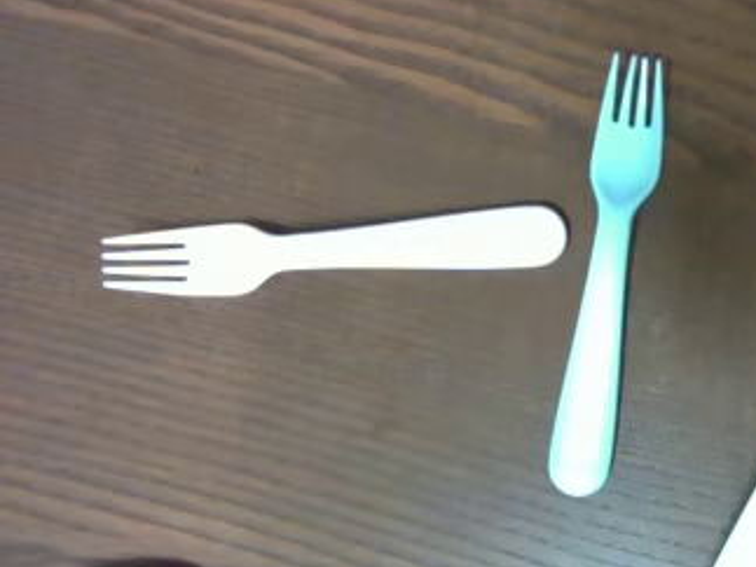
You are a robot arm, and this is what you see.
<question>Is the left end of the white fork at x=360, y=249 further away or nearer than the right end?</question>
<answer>further away</answer>
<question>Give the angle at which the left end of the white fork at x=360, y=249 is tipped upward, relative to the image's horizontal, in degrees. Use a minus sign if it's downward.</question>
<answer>-4</answer>
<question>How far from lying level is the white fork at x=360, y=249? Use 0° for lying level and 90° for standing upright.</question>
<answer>1°</answer>
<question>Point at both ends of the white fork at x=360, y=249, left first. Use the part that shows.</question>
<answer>x=100, y=269 and x=566, y=234</answer>
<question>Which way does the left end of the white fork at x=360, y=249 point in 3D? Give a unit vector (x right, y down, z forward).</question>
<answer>x=-0.91, y=0.09, z=0.41</answer>
